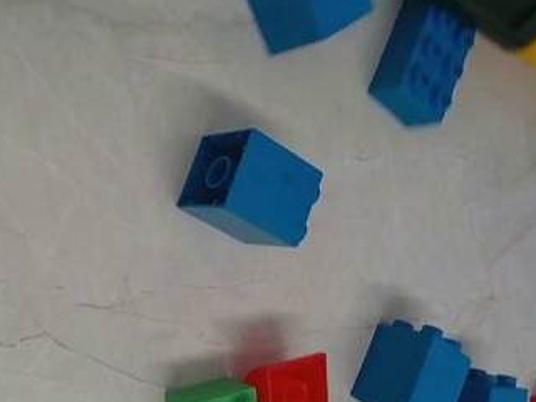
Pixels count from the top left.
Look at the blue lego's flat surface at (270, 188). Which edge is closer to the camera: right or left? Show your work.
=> Normal (right, down, forward): x=0.62, y=0.02, z=-0.78
Result: left
